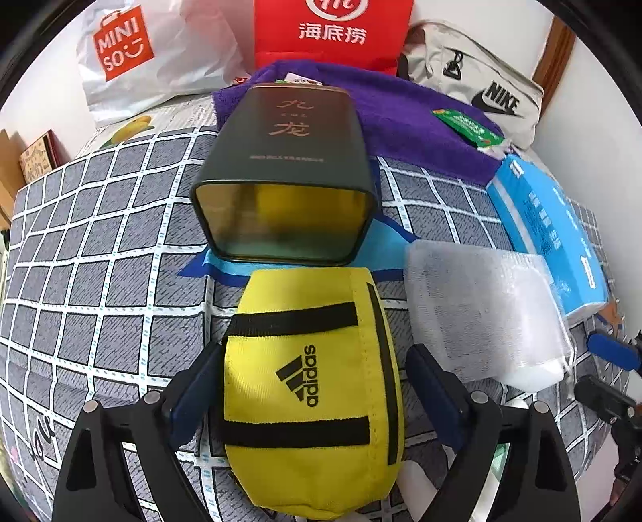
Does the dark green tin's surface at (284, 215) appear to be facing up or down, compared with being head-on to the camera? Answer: Down.
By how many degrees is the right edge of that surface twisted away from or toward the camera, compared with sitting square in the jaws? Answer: 1° toward the camera.
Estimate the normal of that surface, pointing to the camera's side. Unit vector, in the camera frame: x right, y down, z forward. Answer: [-0.01, 0.87, -0.50]
